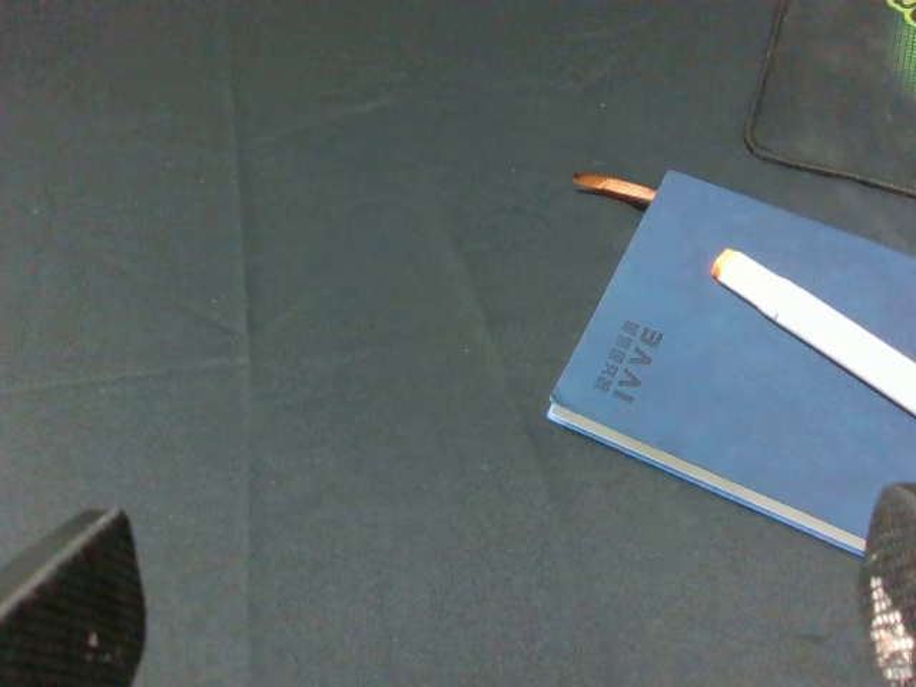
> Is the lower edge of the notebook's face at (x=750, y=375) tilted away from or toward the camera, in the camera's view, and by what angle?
31 degrees toward.
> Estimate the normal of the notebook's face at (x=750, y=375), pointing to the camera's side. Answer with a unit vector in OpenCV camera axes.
(0.00, -0.52, -0.85)
